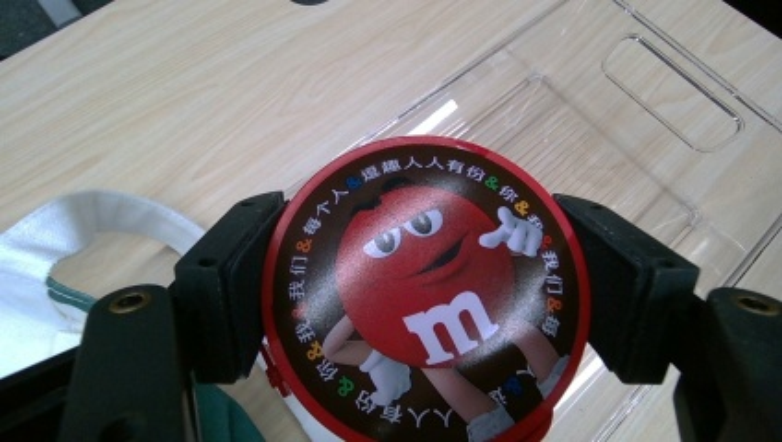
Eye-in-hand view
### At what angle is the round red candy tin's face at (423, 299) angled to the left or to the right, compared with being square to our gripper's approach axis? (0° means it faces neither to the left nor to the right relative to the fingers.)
0 degrees

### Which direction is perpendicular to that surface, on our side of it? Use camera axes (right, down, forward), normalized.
[0.00, -0.22, -0.98]

